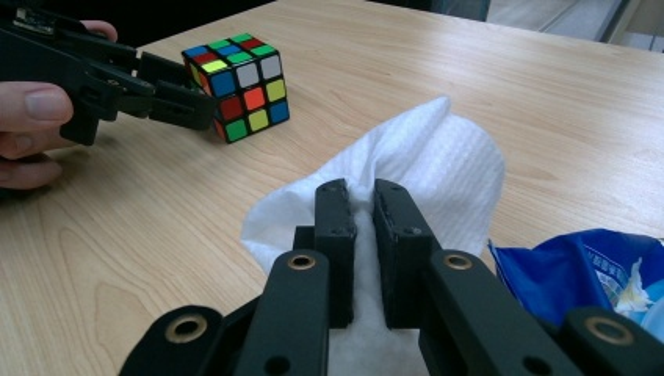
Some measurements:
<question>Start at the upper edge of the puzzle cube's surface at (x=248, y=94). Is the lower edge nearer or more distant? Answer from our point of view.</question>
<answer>more distant</answer>
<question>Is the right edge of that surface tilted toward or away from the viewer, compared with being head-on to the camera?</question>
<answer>away</answer>
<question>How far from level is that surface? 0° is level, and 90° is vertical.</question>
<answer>89 degrees</answer>
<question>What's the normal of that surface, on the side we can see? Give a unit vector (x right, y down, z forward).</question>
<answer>x=0.59, y=0.54, z=-0.60</answer>
